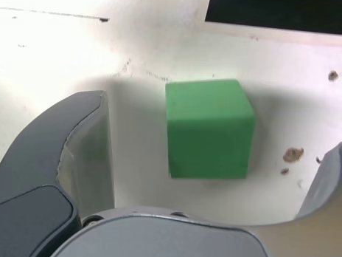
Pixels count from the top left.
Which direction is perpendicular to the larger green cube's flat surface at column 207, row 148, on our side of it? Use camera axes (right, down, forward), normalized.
[0.06, 0.54, -0.84]
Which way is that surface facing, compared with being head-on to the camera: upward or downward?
Downward
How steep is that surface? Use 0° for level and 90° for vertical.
2°
